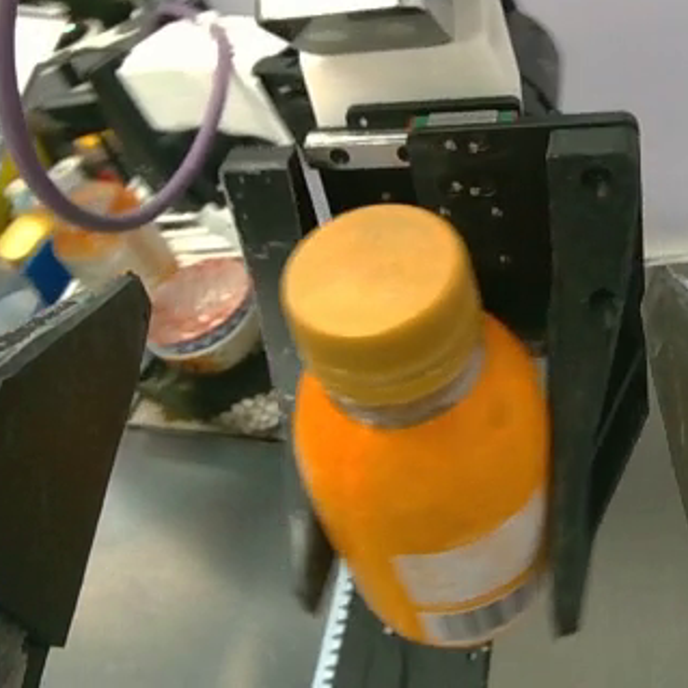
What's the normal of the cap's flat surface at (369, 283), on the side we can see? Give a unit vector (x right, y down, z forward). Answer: [-0.27, -0.63, -0.73]
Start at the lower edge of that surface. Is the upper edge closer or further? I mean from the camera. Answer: Further
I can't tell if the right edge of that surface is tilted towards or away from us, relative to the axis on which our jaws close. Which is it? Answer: Towards
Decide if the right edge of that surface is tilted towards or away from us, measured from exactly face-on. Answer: Towards
